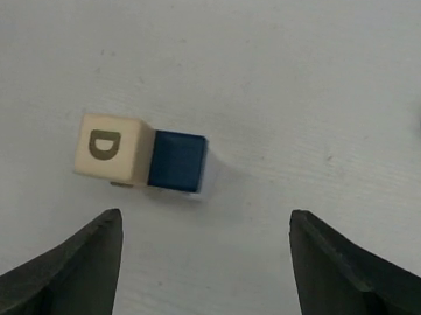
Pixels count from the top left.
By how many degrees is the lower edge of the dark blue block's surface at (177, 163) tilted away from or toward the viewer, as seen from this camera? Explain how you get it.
Normal (right, down, forward): (-0.10, -0.14, -0.99)
Result: Toward by 7°.
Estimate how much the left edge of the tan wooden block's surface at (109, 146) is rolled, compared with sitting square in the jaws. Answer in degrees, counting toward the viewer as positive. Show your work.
Normal (right, down, forward): (-0.20, -0.17, -0.96)
Line between the fingertips: (1.00, 0.00, -0.01)
Result: -11
